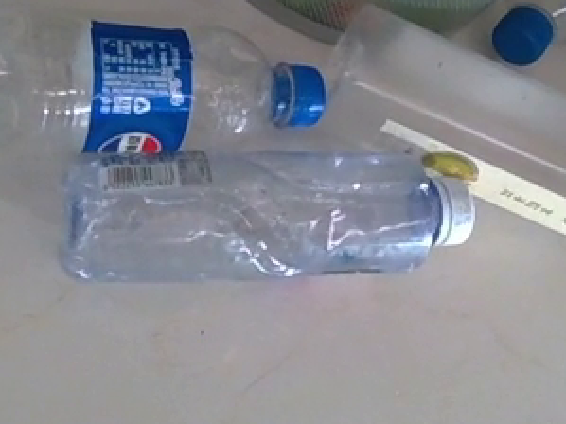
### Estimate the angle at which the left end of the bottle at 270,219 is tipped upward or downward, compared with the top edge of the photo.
Downward by 2 degrees

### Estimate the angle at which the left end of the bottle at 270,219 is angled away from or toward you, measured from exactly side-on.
Toward me by 20 degrees

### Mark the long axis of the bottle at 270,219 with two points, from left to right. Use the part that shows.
62,225 and 474,212

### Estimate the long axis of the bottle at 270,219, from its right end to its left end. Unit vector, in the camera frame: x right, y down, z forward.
(-0.94, 0.02, -0.33)

